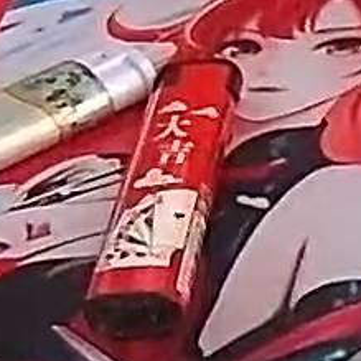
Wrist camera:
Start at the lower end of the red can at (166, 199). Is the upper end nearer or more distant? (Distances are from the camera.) More distant.
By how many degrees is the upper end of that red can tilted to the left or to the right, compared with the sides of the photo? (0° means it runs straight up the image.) Right by 15 degrees.
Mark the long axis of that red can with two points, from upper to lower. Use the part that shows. (206, 55) and (130, 343)
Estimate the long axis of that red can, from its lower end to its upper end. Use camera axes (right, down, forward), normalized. (0.16, -0.60, 0.79)
